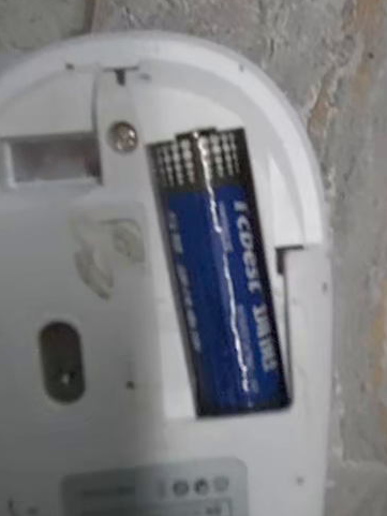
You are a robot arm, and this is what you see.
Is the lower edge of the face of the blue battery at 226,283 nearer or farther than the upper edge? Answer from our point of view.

Farther.

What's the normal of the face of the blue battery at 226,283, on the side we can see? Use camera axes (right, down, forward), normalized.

(-0.02, 0.11, -0.99)

